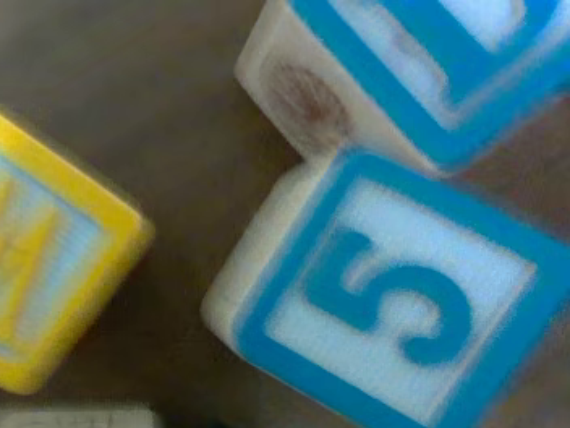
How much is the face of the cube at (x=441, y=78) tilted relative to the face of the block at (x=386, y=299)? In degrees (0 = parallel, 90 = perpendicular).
1°
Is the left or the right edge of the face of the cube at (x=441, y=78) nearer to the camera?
the left edge
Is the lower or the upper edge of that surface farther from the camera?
the upper edge
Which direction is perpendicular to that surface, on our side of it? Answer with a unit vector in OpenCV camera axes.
x=0.21, y=-0.12, z=-0.97
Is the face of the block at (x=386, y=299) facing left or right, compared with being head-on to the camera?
right
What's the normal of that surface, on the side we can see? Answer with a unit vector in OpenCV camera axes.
x=0.22, y=-0.12, z=-0.97
